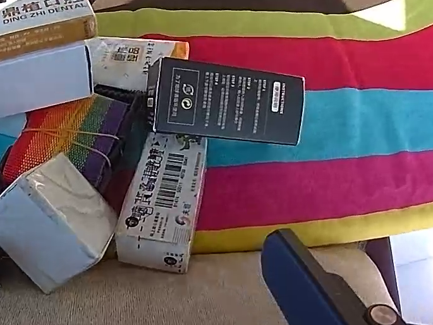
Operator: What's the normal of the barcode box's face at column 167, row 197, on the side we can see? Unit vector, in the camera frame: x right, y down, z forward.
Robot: (0.12, -0.68, -0.73)
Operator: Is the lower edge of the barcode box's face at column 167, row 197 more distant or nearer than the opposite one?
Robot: nearer
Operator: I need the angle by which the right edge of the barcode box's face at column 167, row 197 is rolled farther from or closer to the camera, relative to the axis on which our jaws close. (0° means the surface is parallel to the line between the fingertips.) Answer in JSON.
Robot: {"direction": "closer", "degrees": 6}
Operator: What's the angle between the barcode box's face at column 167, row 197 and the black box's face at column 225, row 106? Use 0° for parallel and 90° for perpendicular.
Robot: 53 degrees
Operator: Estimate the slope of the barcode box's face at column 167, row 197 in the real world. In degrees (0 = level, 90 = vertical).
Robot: 7 degrees
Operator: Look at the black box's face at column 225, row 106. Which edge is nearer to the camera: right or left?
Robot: the left edge
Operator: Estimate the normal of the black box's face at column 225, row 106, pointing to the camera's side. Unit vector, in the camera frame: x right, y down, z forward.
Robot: (0.30, 0.17, -0.94)
